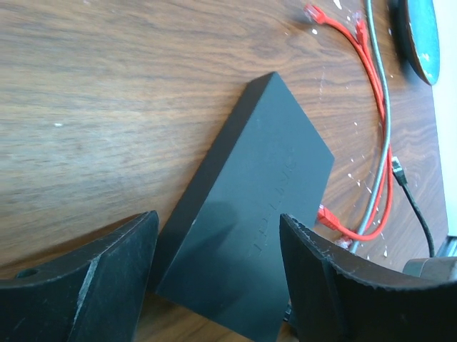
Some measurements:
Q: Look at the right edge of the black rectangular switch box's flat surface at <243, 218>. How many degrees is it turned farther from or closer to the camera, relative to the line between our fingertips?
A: Farther from the camera by 39°
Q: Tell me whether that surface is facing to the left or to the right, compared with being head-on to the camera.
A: To the right
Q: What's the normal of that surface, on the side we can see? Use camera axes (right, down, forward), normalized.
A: [0.63, -0.07, -0.77]
